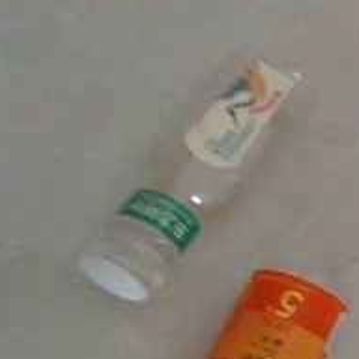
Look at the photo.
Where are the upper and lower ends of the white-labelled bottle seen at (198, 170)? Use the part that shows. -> (278, 57) and (110, 293)
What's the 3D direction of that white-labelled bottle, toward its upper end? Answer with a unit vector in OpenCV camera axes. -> x=0.50, y=-0.77, z=0.39
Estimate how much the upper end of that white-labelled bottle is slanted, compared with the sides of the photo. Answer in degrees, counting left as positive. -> -35
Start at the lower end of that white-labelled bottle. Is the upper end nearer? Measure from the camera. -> No.
